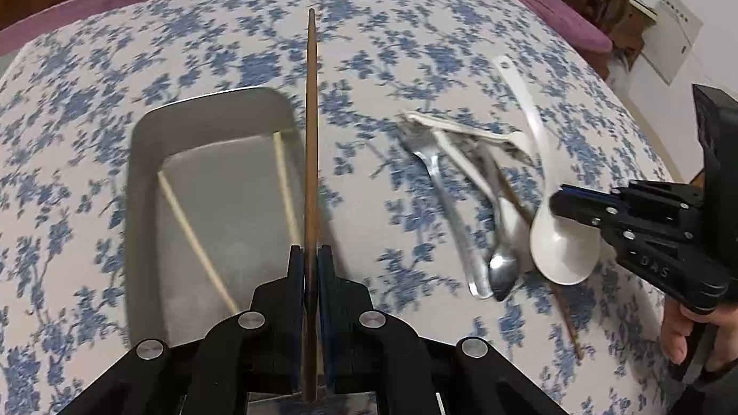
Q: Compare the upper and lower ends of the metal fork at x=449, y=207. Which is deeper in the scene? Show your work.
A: Ends: upper x=409, y=117; lower x=482, y=299
Axis, lower to upper (right, down, forward): [-0.25, -0.86, 0.44]
Result: Upper.
